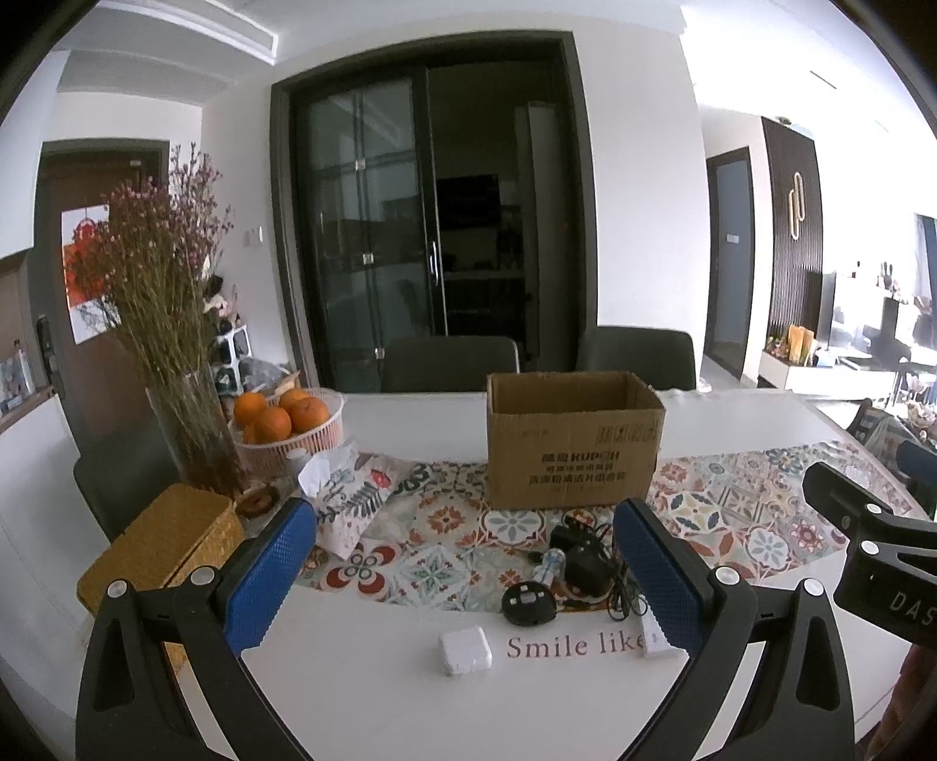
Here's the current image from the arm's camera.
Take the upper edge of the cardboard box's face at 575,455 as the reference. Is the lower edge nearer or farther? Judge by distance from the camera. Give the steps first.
Normal (right, down, forward): x=-0.09, y=0.38, z=-0.92
Result: farther
